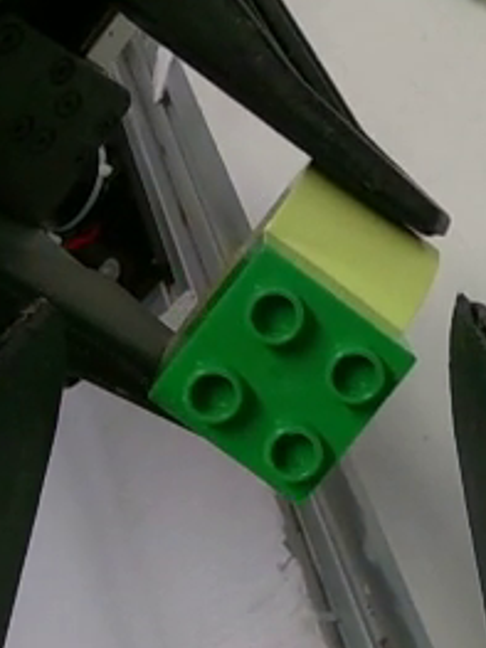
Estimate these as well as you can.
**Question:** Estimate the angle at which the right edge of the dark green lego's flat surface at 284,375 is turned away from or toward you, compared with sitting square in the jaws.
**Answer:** 0 deg

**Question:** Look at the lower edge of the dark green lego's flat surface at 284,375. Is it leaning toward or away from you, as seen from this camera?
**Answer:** Away from me

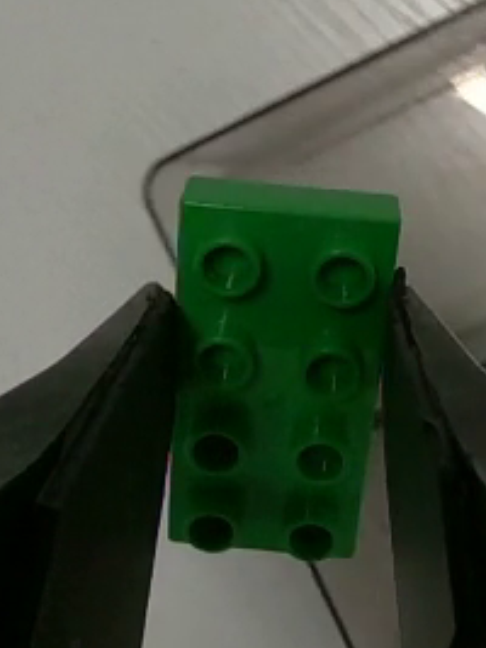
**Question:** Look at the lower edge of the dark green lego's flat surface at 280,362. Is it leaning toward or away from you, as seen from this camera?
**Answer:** Away from me

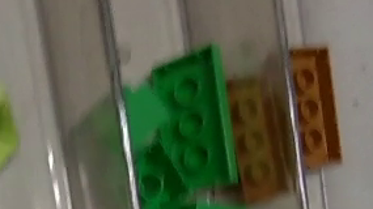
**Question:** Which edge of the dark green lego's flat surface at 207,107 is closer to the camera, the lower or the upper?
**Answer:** The lower edge

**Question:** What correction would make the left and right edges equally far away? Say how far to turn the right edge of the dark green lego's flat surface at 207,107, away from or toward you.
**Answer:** Turn it 23 deg away from me

